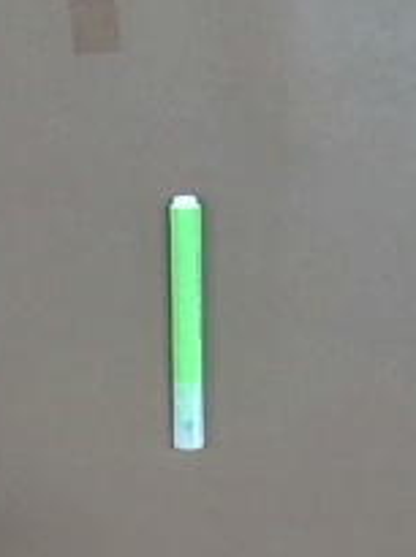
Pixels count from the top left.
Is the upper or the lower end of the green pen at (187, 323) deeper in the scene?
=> the lower end
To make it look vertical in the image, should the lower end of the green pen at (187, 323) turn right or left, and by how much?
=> turn it 1 deg left
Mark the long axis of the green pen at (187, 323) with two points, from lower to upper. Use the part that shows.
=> (188, 449) and (186, 196)
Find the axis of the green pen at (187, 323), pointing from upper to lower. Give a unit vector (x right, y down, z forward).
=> x=0.01, y=0.99, z=0.10
